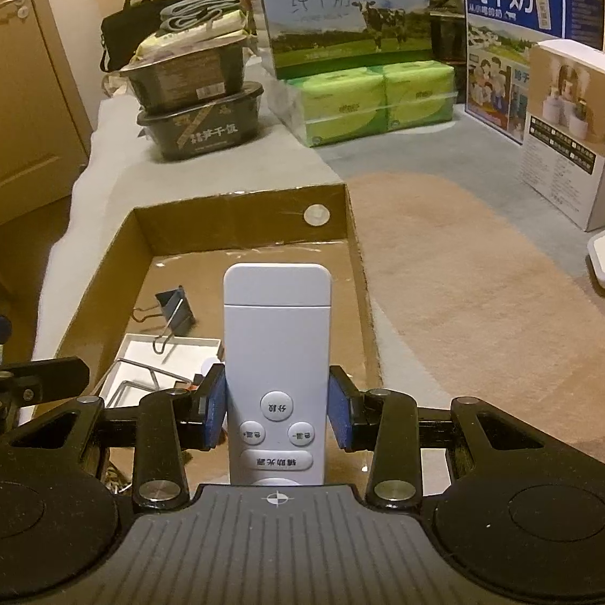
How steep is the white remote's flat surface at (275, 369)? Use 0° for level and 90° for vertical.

46 degrees

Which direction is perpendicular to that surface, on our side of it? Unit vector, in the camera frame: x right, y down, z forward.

[0.03, 0.03, -1.00]

